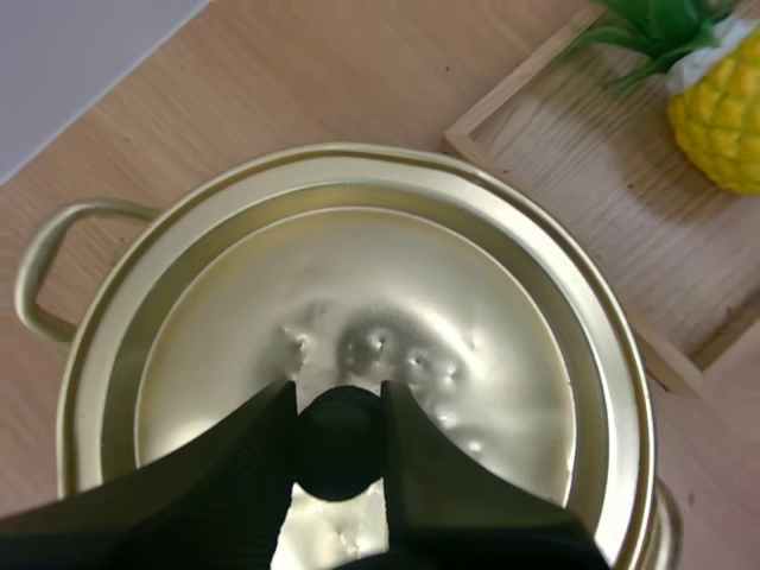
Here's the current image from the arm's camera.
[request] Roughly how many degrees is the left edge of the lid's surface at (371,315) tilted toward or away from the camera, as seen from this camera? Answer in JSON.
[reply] {"direction": "away", "degrees": 5}
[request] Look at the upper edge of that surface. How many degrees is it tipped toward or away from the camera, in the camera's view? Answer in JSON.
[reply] {"direction": "none", "degrees": 0}
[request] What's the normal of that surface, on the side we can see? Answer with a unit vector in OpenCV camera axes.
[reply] (-0.07, -0.07, -0.99)
